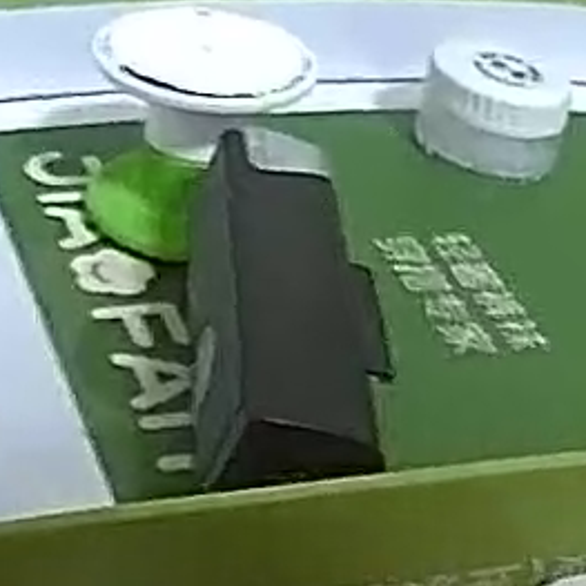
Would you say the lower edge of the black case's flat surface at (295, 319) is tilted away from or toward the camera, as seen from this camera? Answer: Toward the camera
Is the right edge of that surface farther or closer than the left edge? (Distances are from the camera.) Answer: Farther
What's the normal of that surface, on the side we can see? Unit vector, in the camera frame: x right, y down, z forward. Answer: [0.28, -0.79, -0.55]
